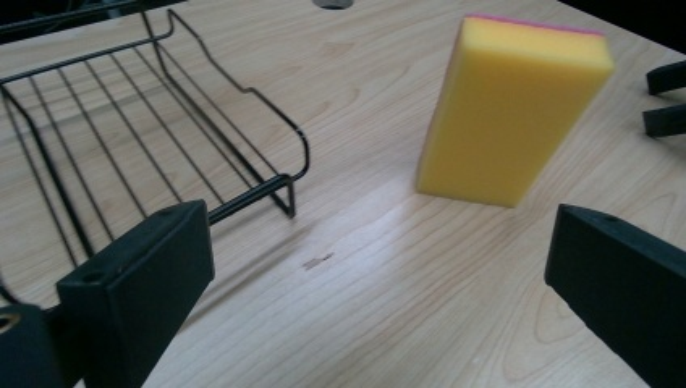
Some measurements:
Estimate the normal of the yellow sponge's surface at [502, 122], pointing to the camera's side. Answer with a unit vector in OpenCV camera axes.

x=-0.17, y=0.76, z=-0.62

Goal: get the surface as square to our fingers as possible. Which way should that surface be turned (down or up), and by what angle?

Turn it up by 33°

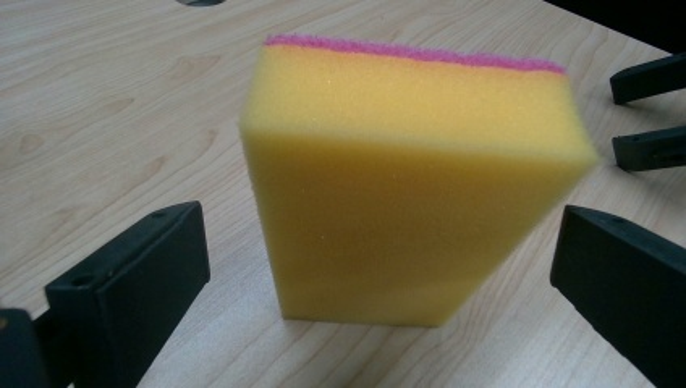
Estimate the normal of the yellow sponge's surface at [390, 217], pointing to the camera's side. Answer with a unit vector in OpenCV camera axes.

x=-0.05, y=0.79, z=-0.61

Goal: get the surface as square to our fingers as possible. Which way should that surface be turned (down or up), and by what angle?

Turn it up by 35°

